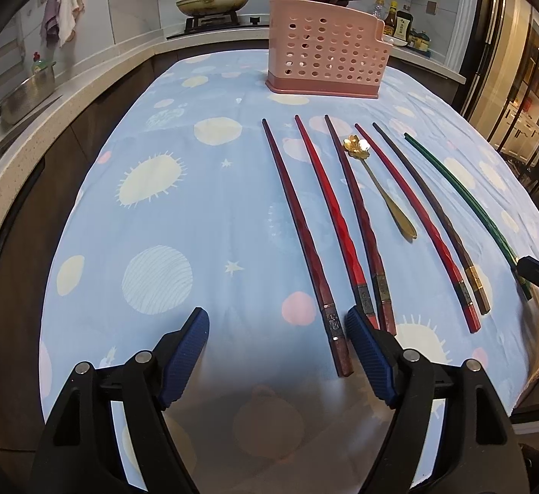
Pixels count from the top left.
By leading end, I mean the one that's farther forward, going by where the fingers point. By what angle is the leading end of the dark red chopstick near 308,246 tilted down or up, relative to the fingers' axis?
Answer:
44 degrees up.
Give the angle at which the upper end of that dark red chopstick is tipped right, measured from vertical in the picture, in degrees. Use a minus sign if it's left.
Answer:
-18
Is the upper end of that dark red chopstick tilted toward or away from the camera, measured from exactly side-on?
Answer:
Away.
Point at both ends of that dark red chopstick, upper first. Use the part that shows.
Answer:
262,119 and 346,376
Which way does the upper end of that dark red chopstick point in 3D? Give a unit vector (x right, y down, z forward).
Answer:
x=-0.19, y=-0.84, z=0.51
